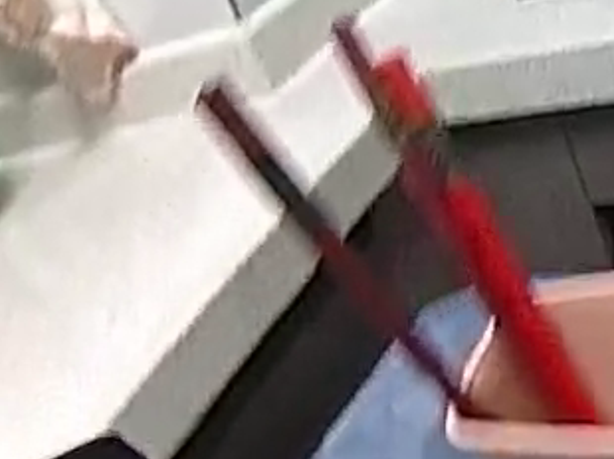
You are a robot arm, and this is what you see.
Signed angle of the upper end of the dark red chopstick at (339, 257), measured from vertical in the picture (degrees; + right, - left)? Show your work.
Ends: upper (205, 85); lower (481, 424)
Result: -39
